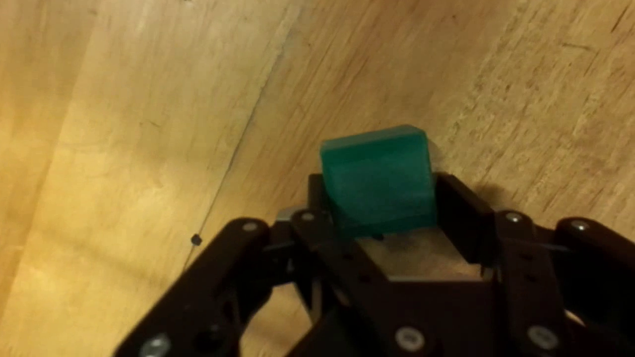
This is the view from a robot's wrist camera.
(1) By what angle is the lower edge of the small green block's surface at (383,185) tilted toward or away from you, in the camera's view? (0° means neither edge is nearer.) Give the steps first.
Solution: Normal (right, down, forward): x=-0.04, y=0.11, z=-0.99
Result: 7° away from me
